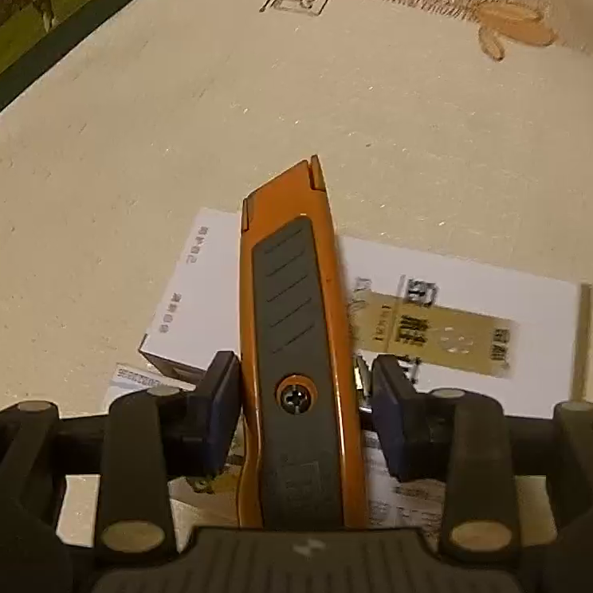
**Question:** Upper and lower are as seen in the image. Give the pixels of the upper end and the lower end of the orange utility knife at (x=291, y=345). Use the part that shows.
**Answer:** (x=282, y=157) and (x=302, y=532)

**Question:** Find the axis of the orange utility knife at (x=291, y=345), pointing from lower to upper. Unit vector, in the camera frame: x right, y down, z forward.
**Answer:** [-0.05, -0.88, 0.48]

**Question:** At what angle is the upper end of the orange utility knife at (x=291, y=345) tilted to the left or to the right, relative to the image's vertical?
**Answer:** to the left by 3 deg

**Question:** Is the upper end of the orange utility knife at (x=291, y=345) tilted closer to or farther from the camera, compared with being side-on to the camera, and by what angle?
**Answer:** farther from the camera by 27 deg

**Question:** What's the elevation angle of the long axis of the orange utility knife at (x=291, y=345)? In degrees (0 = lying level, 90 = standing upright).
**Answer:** 5 deg

